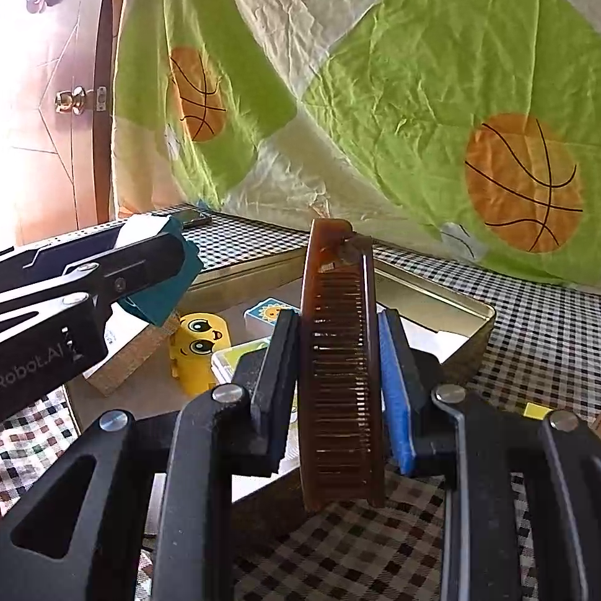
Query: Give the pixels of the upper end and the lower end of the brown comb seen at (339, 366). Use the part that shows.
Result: (339, 218) and (339, 511)
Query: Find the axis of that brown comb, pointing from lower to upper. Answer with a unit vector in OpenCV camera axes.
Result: [0.05, -0.89, 0.45]
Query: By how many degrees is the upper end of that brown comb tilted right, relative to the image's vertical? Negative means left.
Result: 0
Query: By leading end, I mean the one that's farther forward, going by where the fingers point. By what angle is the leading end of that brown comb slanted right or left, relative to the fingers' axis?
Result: 0 degrees
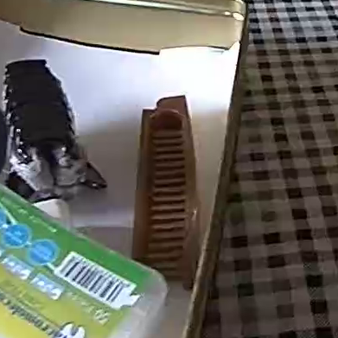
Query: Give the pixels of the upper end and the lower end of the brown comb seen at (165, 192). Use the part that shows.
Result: (165, 96) and (167, 288)
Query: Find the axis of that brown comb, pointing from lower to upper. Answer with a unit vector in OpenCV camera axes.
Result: [0.00, -0.78, 0.63]
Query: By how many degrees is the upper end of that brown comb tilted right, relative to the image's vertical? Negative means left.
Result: -1
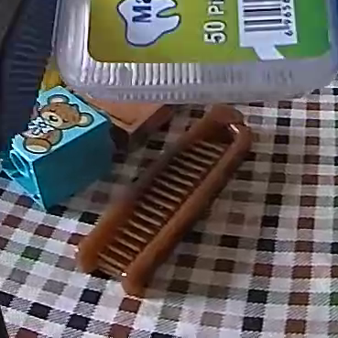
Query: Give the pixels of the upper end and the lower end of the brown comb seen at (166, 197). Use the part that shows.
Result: (239, 112) and (89, 275)
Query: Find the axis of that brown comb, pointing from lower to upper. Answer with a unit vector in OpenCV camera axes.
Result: [0.54, -0.64, 0.54]
